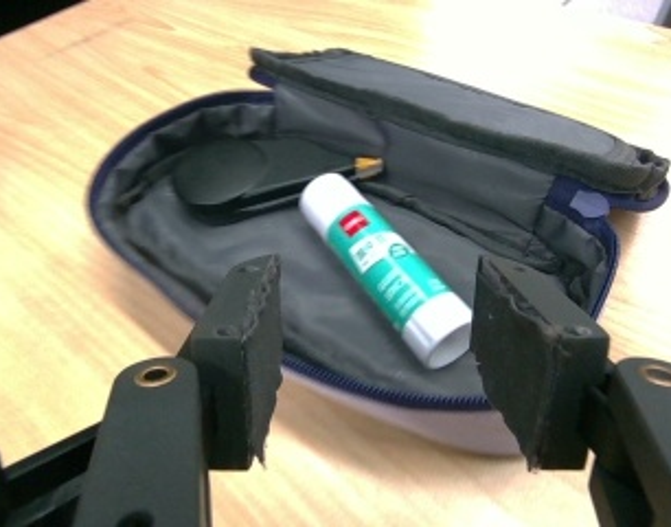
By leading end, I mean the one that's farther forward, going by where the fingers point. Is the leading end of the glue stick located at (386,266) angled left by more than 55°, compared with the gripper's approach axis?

No.

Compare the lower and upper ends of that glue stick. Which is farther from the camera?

The upper end.

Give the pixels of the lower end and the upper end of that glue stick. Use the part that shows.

(463,354) and (312,180)

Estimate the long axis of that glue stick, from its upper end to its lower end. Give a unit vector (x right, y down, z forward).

(0.49, 0.63, -0.59)

